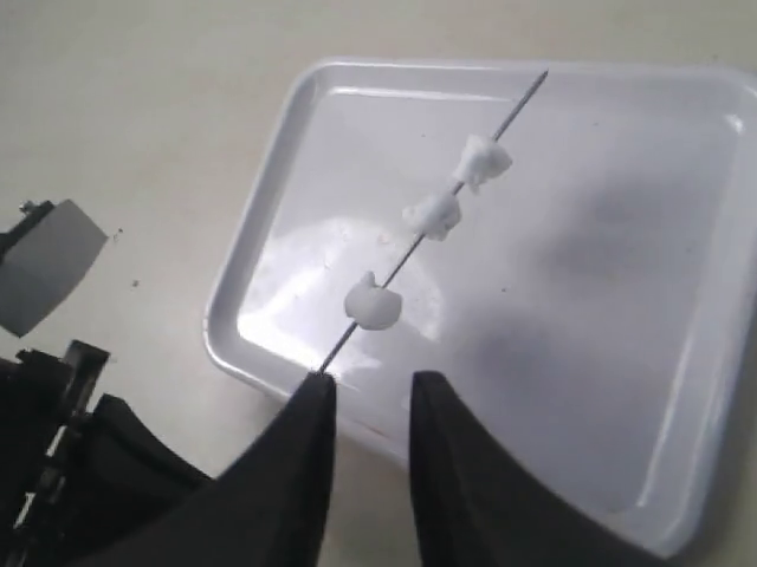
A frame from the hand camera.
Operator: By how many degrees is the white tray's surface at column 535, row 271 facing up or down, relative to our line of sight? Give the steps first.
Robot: Normal (right, down, forward): [-0.51, -0.25, -0.82]
Result: 16° up
